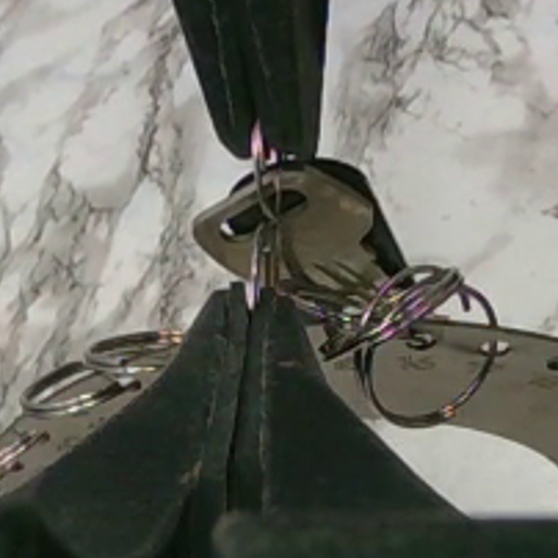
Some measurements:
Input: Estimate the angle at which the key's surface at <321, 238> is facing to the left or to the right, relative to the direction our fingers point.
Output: 4° right.
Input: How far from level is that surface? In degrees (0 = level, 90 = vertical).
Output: 75°.
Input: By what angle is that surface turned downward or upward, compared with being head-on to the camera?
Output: 36° down.
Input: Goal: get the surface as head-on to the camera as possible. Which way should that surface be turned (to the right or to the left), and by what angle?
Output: Turn it 5° left.
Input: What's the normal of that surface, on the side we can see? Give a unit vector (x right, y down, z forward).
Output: x=0.04, y=0.61, z=-0.79
